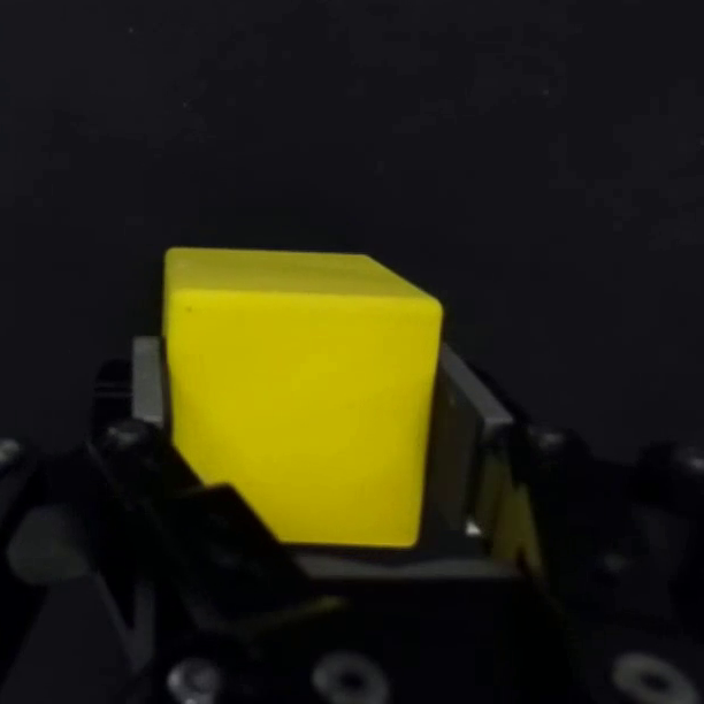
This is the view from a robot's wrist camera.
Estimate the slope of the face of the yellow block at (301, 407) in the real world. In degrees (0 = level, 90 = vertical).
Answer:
1 degree
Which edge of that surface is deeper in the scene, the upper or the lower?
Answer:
The lower edge
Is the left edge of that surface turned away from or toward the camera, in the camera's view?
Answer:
Toward the camera
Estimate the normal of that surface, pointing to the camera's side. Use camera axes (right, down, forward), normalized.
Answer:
x=0.19, y=0.27, z=-0.94
